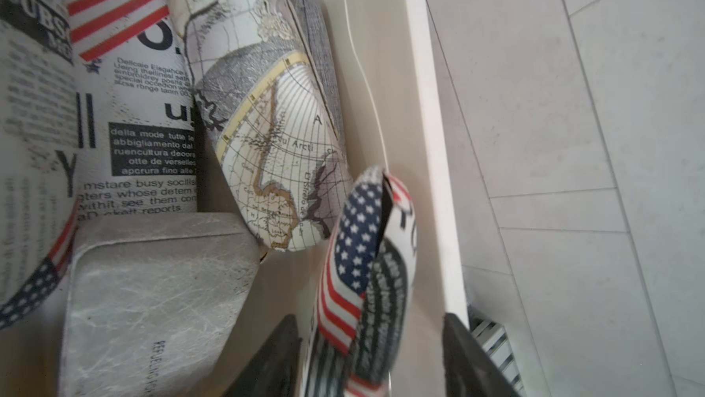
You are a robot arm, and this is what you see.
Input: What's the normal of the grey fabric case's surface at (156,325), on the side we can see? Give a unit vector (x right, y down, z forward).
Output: (0.49, 0.60, -0.63)
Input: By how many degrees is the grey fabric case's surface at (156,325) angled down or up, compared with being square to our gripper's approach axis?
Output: 13 deg down
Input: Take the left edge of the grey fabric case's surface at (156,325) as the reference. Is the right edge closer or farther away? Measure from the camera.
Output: Farther away
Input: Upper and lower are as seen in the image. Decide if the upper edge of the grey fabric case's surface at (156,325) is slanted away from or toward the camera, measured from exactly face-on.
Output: Toward the camera
